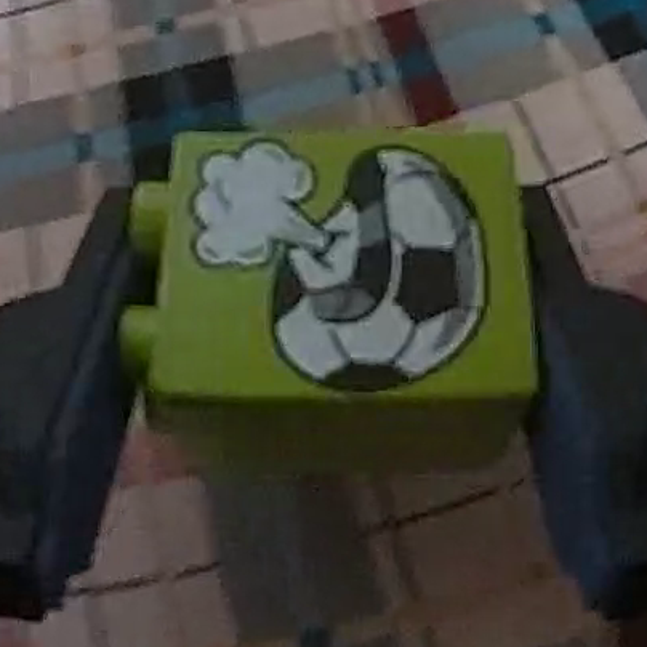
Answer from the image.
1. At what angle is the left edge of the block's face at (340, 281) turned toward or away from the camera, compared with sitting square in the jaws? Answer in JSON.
{"direction": "away", "degrees": 2}
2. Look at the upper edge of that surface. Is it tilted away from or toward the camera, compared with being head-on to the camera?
Away
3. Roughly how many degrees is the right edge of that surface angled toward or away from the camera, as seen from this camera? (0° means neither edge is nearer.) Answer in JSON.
{"direction": "none", "degrees": 0}
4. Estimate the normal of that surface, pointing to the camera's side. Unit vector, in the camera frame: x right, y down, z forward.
x=-0.02, y=-0.38, z=-0.93
